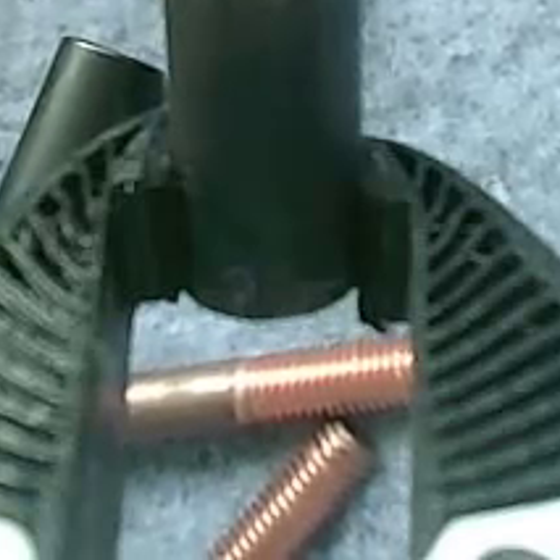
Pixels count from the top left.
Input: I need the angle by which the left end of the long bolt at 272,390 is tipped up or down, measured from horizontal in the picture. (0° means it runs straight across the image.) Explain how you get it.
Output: Ends: left 126,411; right 414,369
Result: Down by 8°
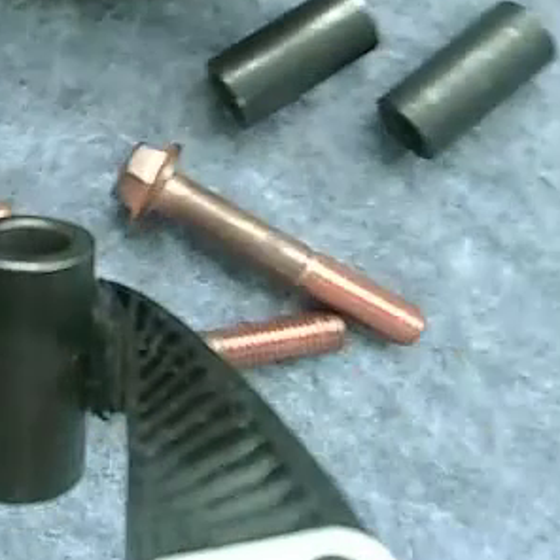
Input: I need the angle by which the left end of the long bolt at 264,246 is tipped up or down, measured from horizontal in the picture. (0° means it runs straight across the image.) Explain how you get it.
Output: Ends: left 123,167; right 421,333
Result: Up by 29°
